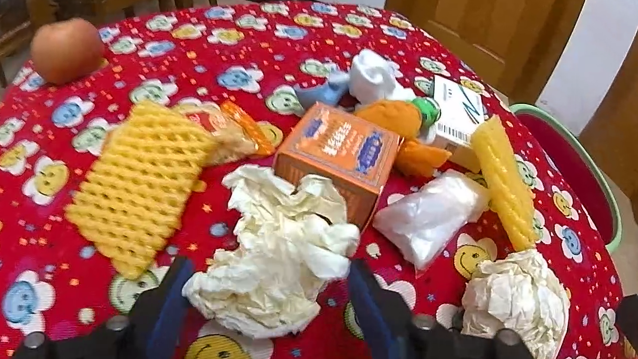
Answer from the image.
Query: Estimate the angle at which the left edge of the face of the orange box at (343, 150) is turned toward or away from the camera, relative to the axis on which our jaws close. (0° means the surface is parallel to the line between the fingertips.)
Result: toward by 3 degrees
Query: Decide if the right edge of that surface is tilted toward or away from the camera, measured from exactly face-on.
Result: away
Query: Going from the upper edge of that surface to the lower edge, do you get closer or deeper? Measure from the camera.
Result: closer
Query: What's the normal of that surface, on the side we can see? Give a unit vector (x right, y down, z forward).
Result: (0.18, -0.64, -0.75)
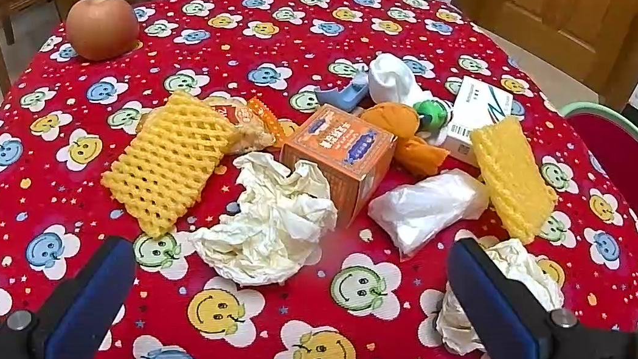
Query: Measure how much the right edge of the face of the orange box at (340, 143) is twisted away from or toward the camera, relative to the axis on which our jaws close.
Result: away by 2 degrees
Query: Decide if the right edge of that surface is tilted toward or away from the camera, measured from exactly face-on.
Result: away
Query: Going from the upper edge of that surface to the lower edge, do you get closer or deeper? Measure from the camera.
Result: closer
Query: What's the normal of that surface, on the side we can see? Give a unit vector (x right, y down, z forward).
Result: (0.10, -0.65, -0.75)
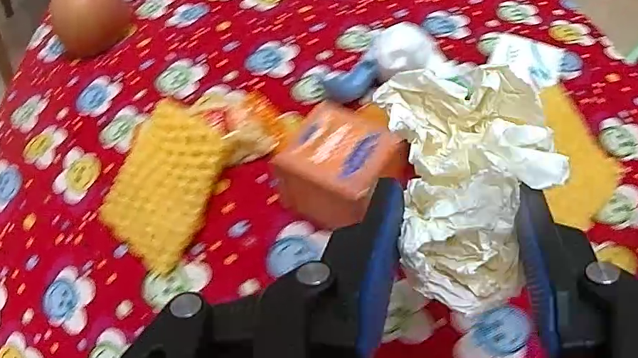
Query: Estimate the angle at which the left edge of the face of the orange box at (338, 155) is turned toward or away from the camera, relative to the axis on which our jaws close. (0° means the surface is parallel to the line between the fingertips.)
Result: toward by 9 degrees
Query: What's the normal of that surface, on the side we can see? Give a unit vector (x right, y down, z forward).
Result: (-0.08, -0.58, -0.81)
